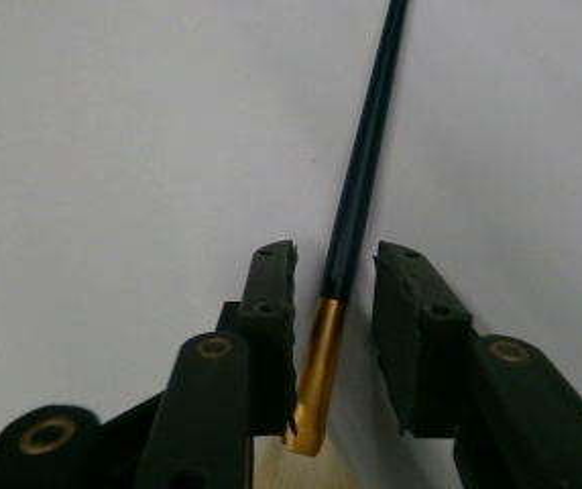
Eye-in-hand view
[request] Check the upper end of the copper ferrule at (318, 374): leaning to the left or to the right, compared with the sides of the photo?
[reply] To the right.
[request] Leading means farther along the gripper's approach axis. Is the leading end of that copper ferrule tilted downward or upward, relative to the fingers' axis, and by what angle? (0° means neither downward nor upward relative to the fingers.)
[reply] Upward by 55 degrees.
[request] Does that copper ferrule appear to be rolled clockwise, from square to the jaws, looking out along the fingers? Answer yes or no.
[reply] Yes.
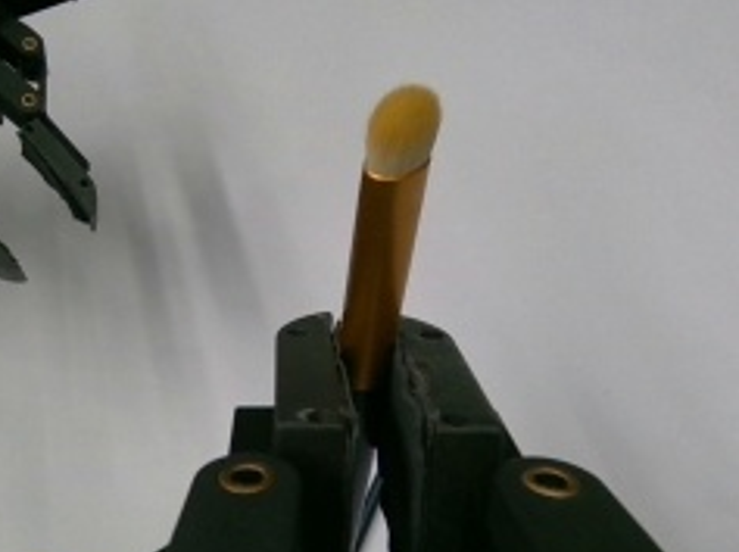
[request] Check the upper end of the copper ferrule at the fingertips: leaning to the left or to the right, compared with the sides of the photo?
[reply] To the right.
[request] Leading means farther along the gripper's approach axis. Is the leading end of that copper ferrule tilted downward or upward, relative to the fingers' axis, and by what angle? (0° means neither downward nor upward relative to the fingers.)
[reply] Downward by 70 degrees.
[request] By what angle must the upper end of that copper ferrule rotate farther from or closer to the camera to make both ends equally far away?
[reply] Turn it farther from the camera by 34 degrees.
